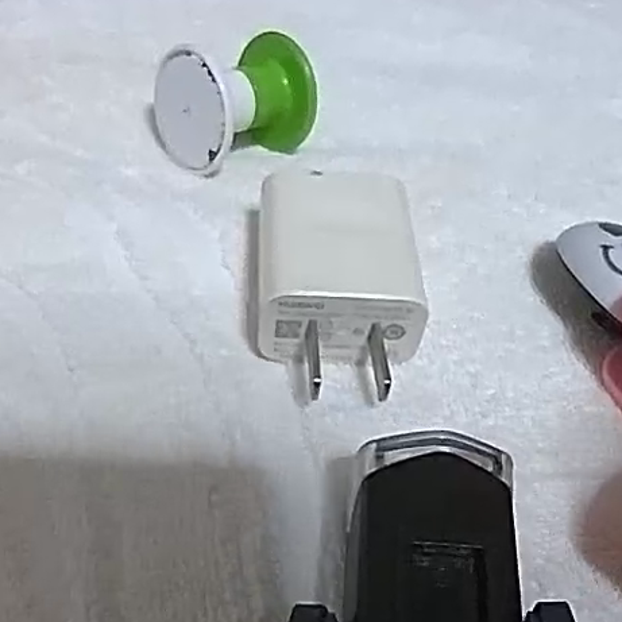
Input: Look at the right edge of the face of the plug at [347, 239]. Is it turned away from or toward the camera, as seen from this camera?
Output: Away.
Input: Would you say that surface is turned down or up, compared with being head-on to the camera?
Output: Up.
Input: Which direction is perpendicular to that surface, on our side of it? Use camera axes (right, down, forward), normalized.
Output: x=0.12, y=-0.70, z=-0.71
